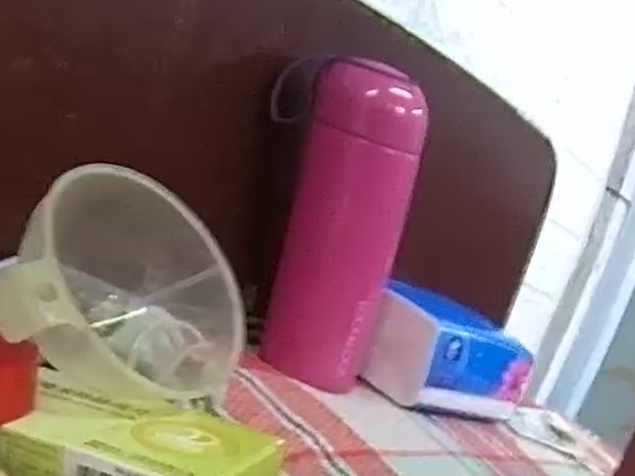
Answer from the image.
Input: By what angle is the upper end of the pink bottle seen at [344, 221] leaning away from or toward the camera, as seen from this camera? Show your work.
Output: Ends: upper [378, 62]; lower [300, 381]
Axis, lower to upper (right, down, forward): [0.28, -0.94, -0.19]
Result: Toward the camera by 10 degrees.
